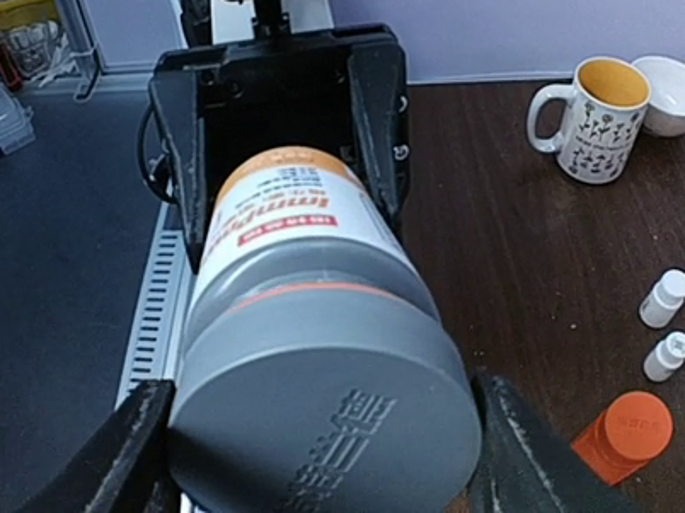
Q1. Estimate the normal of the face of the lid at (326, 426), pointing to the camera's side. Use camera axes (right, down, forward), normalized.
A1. (0.09, 0.42, -0.90)

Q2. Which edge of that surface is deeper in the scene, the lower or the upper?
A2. lower

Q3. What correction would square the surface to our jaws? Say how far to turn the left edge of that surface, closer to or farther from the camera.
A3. turn it farther from the camera by 3°

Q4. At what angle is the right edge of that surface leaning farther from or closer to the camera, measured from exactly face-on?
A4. farther by 5°

